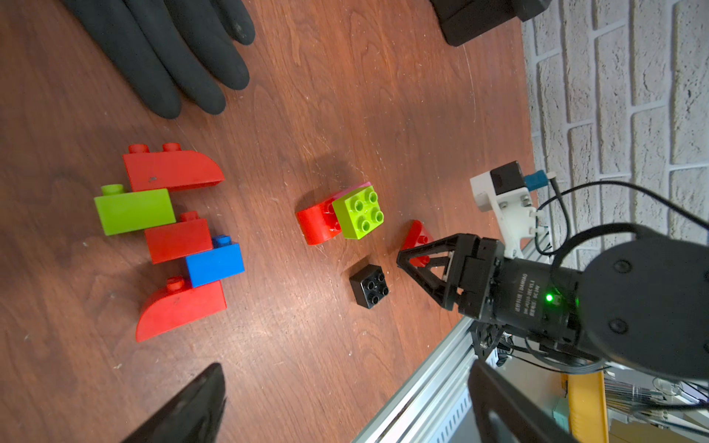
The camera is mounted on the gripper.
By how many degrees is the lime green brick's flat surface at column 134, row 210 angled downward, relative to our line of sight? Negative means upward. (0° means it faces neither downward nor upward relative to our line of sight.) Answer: -2
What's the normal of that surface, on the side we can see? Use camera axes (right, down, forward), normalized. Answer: [0.62, 0.01, -0.79]
